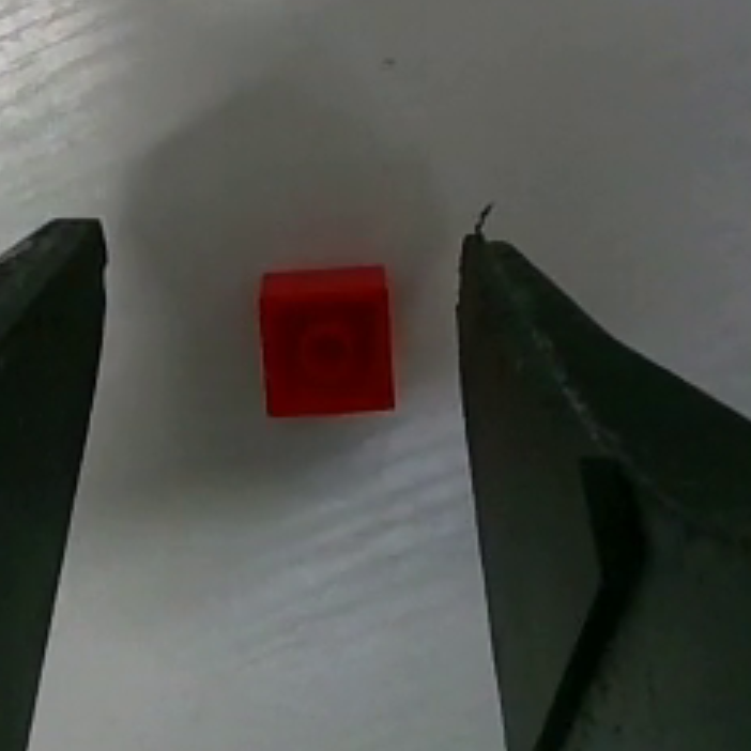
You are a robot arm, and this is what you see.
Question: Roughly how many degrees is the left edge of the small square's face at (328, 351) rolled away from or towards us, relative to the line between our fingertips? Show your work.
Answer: Normal (right, down, forward): (0.09, 0.35, -0.93)
Line between the fingertips: (1.00, 0.00, 0.04)
Result: Towards us by 3°.

